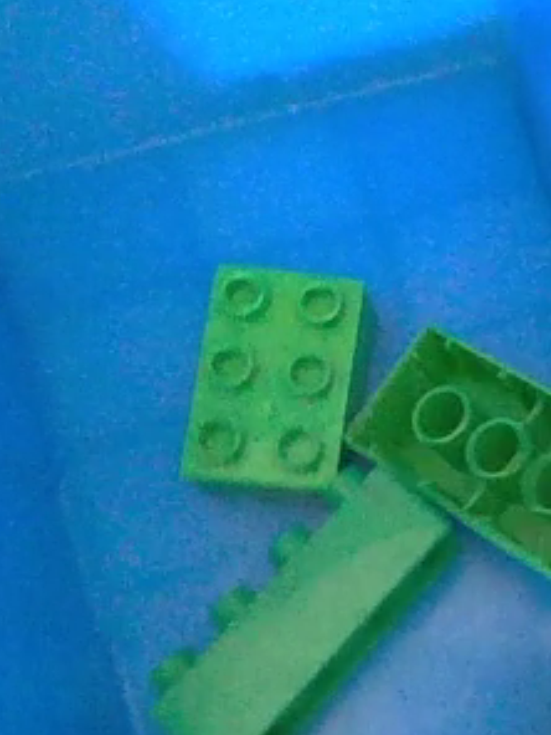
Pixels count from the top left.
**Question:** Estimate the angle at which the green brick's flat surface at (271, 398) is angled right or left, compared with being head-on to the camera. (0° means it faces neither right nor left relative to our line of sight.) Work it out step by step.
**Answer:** Normal (right, down, forward): x=-0.16, y=-0.35, z=-0.92
Result: left by 10°

